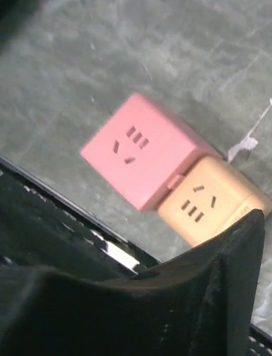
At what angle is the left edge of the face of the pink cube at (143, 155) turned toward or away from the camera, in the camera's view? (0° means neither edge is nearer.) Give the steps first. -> Normal (right, down, forward): [-0.51, -0.07, -0.86]
Result: 30° away from the camera
